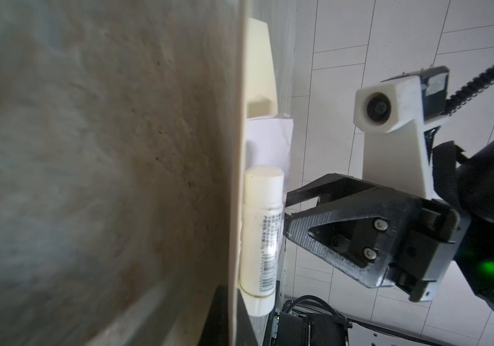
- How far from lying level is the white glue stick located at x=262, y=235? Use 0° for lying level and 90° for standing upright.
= 3 degrees.
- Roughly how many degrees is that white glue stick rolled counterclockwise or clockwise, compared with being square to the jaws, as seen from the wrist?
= CW by 5 degrees.
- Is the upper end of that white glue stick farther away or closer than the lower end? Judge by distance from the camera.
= Closer.
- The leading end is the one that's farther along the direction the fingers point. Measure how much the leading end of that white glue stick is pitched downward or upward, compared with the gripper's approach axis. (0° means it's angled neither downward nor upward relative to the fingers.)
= Up by 75 degrees.
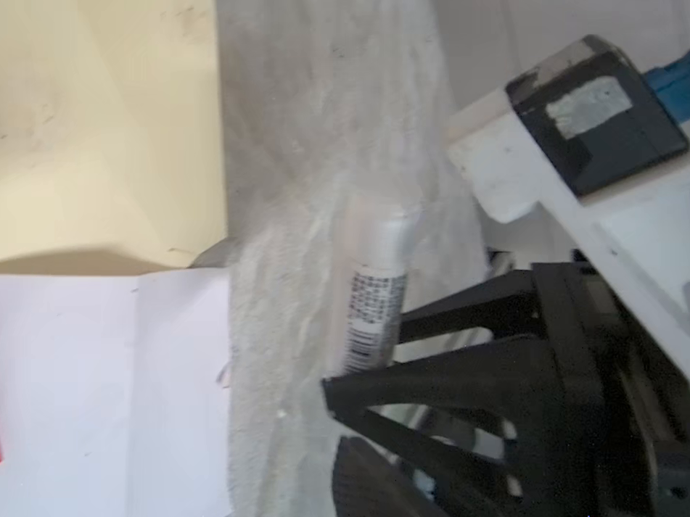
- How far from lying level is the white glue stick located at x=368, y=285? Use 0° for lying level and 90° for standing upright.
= 19 degrees.
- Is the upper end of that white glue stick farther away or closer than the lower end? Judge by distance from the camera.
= Closer.
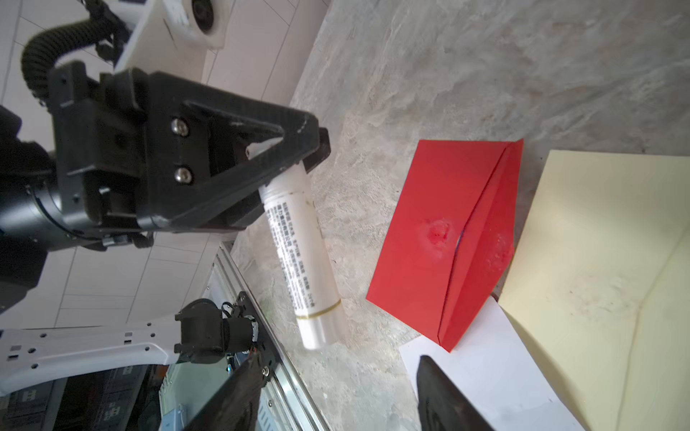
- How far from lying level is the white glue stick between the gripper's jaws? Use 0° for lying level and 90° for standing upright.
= 22 degrees.
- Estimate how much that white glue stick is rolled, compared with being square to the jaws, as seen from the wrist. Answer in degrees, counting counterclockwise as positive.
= 18
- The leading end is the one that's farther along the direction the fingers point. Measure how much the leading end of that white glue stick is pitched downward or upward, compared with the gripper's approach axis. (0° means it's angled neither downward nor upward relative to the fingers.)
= Up by 62 degrees.
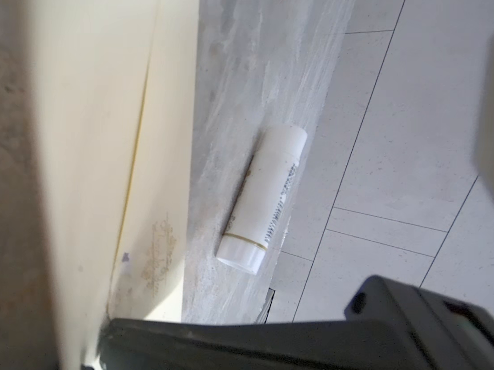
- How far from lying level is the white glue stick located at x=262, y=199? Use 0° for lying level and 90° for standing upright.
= 0 degrees.
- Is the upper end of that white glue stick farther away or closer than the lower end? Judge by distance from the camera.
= Farther away.
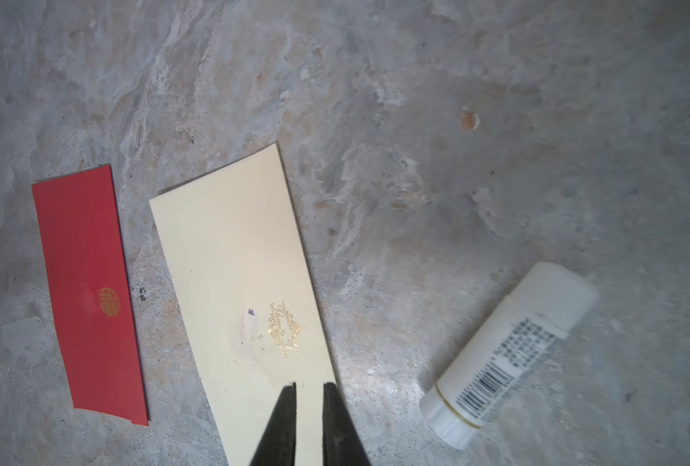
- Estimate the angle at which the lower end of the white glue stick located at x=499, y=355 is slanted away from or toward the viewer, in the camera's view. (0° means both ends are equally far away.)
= Away by 12 degrees.
